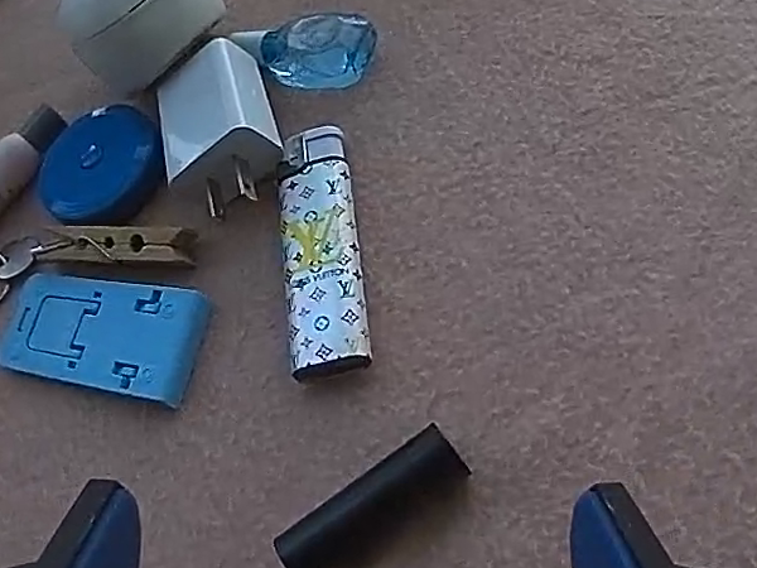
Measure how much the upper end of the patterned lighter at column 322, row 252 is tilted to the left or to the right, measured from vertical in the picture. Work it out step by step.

Ends: upper column 310, row 127; lower column 335, row 377
Result: 6° left.

